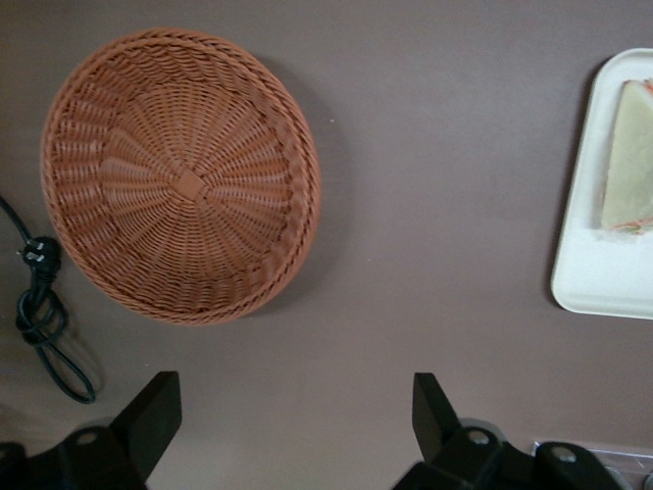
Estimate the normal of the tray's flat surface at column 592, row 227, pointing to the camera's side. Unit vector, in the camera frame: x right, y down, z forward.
x=-0.09, y=0.22, z=-0.97
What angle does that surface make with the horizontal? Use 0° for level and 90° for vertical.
1°.
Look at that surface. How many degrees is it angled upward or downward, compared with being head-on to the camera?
12° down.
